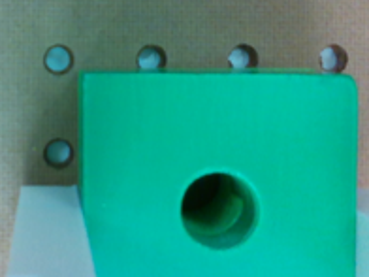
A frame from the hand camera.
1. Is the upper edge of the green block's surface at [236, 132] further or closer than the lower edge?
closer
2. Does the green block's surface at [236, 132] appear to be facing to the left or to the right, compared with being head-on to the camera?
to the right
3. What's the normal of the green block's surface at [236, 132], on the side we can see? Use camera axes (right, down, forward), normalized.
x=0.24, y=0.17, z=-0.96
